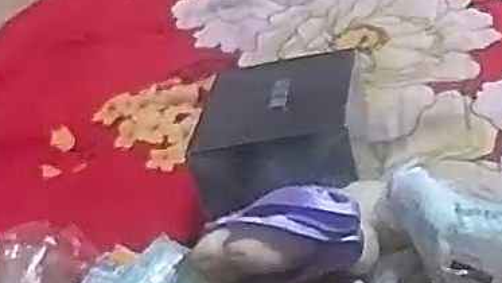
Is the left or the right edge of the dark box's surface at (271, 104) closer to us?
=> right
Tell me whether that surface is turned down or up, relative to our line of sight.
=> up
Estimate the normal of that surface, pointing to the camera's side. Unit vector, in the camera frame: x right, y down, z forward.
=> (-0.28, -0.81, -0.52)
